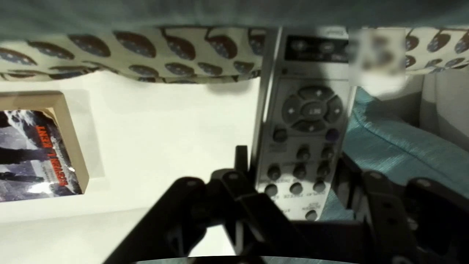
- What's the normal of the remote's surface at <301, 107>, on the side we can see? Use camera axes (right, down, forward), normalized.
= x=0.18, y=0.39, z=-0.90
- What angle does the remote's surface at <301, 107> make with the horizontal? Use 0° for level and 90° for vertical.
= 12°
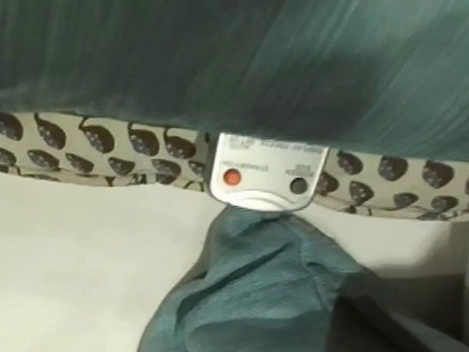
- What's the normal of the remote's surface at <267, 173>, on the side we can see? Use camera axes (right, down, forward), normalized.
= x=0.27, y=0.35, z=-0.90
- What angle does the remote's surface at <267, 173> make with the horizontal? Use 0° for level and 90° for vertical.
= 2°
